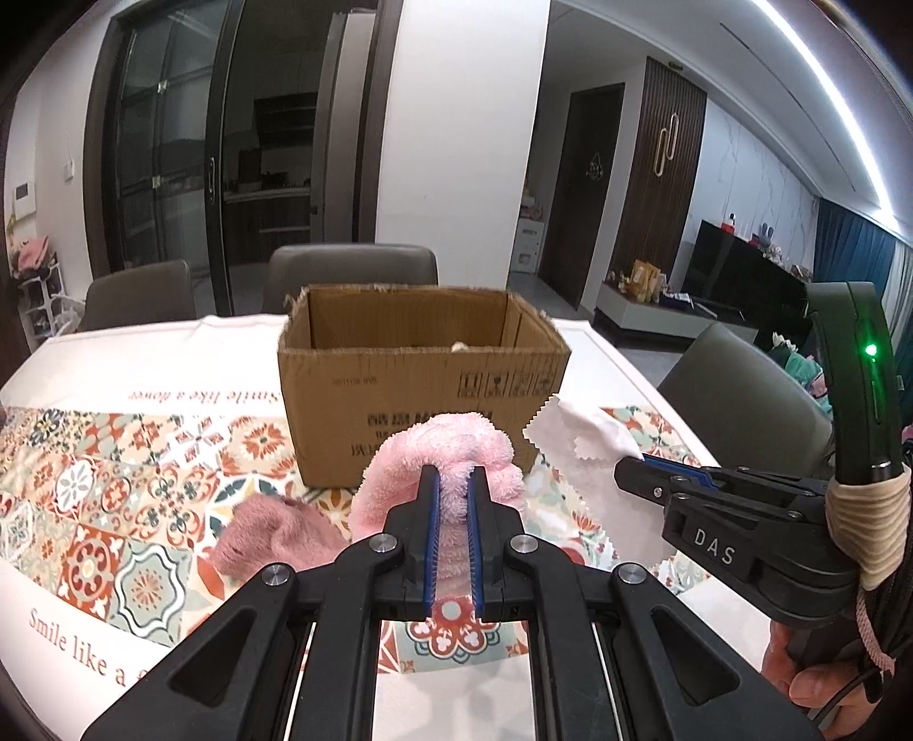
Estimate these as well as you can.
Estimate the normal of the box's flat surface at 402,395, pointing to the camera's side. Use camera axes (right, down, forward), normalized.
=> [0.20, 0.53, -0.82]
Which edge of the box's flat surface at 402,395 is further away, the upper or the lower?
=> the lower edge
